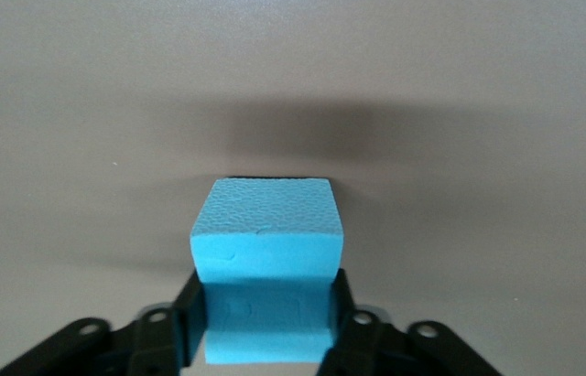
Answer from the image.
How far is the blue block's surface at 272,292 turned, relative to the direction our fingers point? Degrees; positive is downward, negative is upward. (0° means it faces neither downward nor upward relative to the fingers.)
10
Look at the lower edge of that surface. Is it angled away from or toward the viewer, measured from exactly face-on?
Away from the viewer
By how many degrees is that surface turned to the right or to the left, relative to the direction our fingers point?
1° to the right
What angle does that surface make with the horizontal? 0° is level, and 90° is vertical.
2°
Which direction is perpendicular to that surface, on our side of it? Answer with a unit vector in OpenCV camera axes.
[0.01, 0.36, -0.93]
